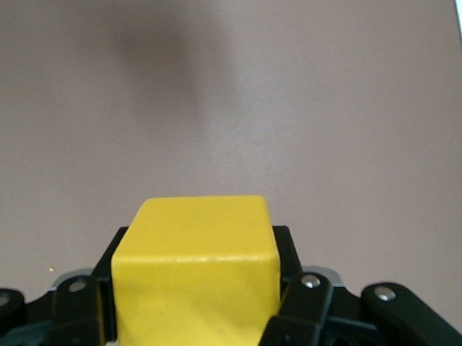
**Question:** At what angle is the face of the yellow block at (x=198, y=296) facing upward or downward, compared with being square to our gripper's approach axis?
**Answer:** down by 1 deg

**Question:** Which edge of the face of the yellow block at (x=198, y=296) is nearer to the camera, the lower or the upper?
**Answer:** upper

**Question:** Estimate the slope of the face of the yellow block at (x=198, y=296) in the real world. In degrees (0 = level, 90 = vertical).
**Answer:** 4 deg

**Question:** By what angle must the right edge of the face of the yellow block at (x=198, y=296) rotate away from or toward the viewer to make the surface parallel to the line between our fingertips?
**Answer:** 0 deg

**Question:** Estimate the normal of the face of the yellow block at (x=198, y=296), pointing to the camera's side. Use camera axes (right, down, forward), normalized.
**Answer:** x=0.01, y=0.30, z=-0.95

